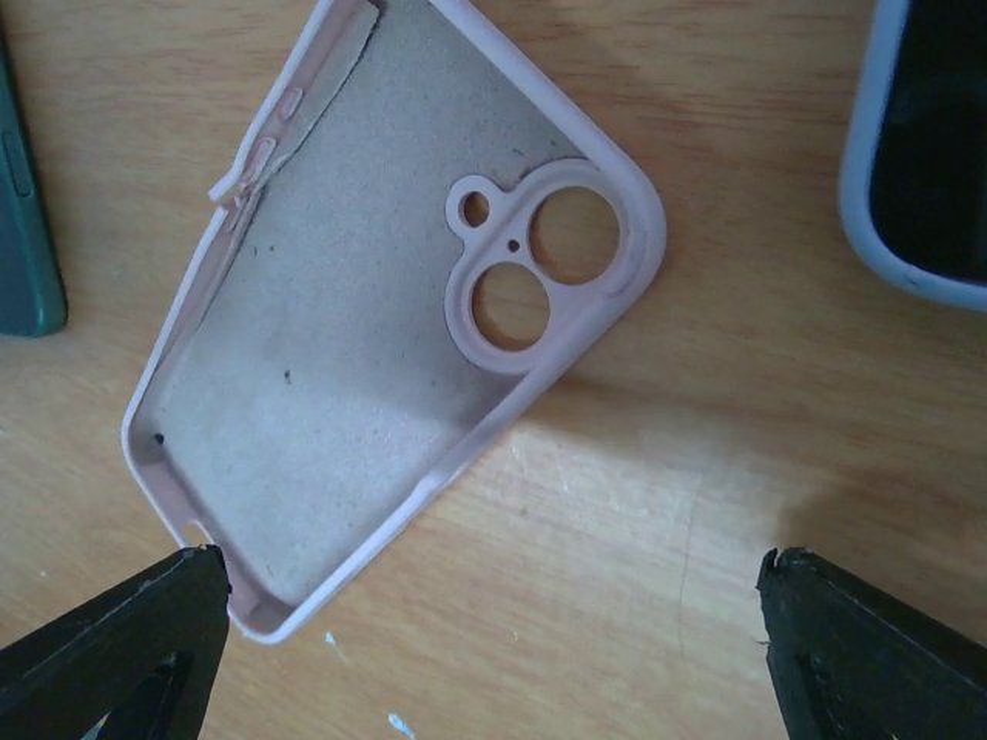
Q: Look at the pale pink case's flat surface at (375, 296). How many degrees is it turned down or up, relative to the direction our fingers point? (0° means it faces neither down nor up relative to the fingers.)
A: 10° up.
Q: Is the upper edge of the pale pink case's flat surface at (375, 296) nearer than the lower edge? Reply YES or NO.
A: YES
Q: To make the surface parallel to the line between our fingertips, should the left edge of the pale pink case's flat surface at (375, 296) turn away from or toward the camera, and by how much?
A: Turn it 28° toward the camera.
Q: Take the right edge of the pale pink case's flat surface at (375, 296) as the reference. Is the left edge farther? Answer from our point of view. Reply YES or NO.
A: YES
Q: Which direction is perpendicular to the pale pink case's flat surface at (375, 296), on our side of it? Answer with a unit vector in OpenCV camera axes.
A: x=-0.47, y=0.24, z=-0.85
